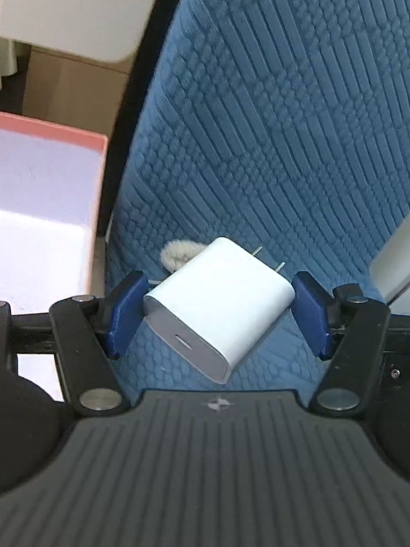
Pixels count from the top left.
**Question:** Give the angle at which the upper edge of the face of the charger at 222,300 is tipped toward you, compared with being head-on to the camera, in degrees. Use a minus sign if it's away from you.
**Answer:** -28

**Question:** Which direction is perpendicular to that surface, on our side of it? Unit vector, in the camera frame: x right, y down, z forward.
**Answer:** [0.16, -0.51, -0.84]

